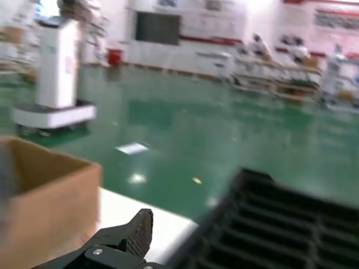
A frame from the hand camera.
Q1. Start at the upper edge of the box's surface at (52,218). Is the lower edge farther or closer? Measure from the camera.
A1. Farther

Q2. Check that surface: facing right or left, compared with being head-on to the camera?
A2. Right

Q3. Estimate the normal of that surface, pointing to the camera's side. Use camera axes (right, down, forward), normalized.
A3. [0.85, 0.23, -0.47]

